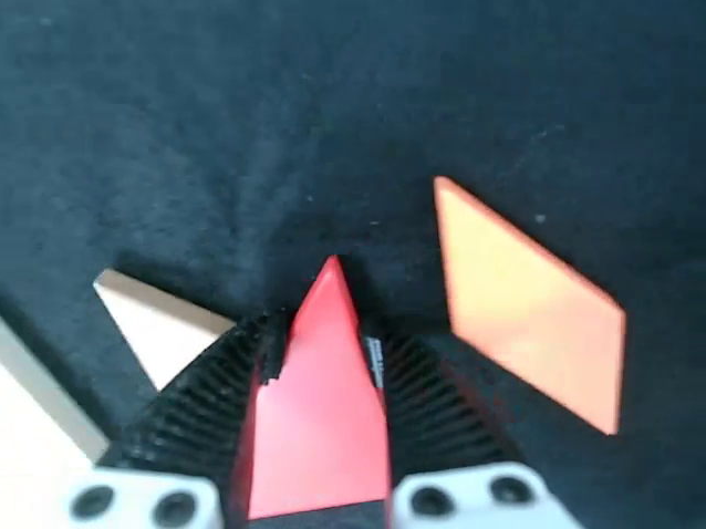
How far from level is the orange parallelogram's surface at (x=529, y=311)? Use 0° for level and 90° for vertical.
2°
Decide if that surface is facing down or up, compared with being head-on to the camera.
down
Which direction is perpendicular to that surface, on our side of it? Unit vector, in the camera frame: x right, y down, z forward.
[-0.07, 0.47, -0.88]
